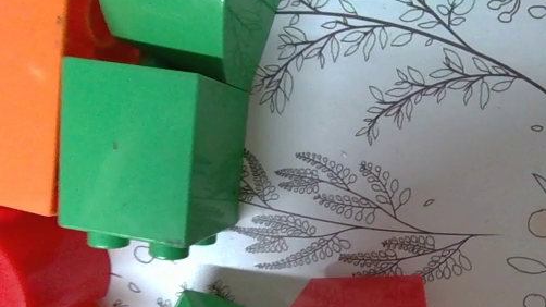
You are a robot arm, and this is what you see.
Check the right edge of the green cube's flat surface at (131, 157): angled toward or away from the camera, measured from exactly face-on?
toward

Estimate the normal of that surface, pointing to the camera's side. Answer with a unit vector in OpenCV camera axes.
x=-0.27, y=0.00, z=-0.96

